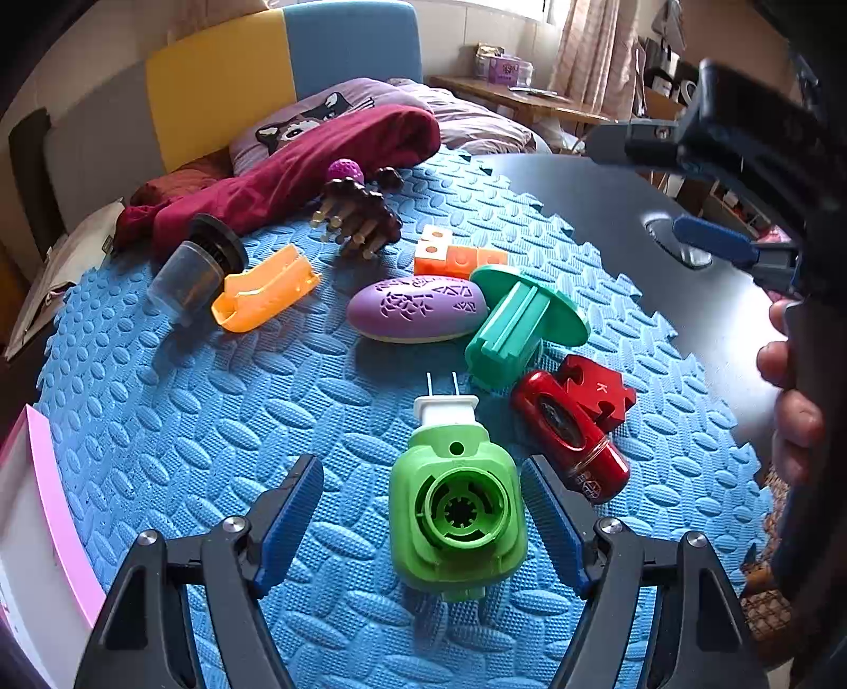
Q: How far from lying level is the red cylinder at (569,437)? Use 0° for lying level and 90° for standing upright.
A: 2°
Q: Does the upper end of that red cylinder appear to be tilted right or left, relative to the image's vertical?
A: left
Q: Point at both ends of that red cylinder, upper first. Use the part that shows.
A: (526,375) and (610,499)
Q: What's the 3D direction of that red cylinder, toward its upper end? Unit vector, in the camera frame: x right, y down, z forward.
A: x=-0.48, y=-0.73, z=0.48
